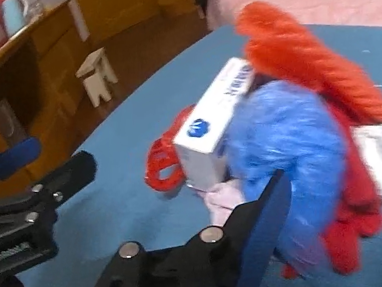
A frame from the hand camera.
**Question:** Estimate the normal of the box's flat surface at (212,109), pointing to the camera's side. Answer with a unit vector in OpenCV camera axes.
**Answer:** [-0.25, -0.64, -0.72]

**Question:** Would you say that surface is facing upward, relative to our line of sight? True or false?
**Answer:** true

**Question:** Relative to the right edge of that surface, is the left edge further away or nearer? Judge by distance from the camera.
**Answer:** further away

